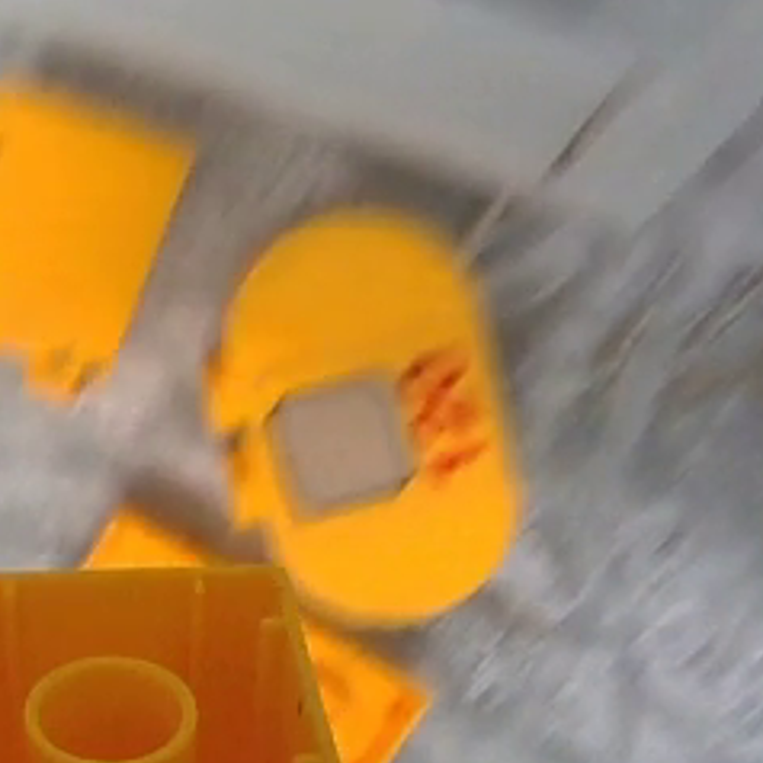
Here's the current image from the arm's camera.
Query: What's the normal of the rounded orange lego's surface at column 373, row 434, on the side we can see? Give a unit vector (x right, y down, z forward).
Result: (0.16, 0.14, -0.98)
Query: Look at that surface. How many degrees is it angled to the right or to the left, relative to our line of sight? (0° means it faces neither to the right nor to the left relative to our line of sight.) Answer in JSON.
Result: {"direction": "right", "degrees": 9}
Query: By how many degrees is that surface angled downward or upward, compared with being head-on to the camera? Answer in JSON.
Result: {"direction": "down", "degrees": 11}
